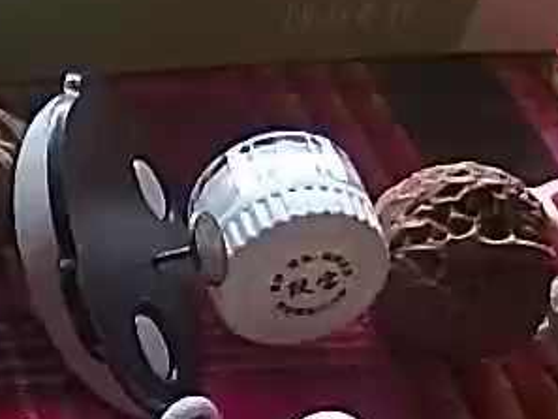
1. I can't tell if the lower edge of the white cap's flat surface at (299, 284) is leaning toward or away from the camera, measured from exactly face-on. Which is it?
away
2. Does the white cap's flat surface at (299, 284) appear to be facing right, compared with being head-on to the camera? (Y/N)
Y
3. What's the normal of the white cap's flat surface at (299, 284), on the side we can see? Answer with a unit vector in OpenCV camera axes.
[0.29, 0.64, -0.71]
